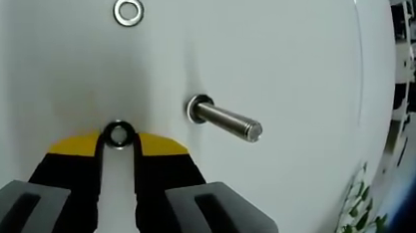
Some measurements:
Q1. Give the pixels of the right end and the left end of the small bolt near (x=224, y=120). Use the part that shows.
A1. (x=262, y=133) and (x=186, y=106)

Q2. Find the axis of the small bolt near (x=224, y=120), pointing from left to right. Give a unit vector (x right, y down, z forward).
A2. (0.49, 0.20, -0.85)

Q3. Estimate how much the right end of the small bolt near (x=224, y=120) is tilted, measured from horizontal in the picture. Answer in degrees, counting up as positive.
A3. -20

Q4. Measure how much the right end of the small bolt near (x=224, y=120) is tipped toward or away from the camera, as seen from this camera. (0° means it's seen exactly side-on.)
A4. toward by 56°

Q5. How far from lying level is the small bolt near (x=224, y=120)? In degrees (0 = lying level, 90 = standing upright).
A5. 88°

